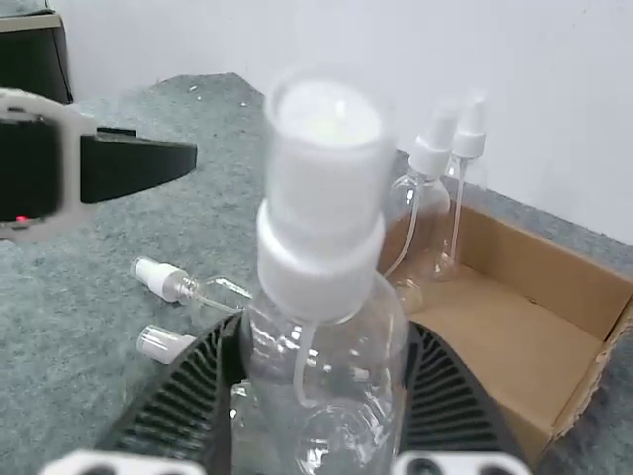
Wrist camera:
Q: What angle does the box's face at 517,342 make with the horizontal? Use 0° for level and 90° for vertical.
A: 1 degree.
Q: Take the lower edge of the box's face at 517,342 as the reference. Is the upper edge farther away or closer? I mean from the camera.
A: Farther away.
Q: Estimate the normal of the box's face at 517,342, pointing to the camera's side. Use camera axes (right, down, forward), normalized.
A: (0.07, -0.80, -0.60)
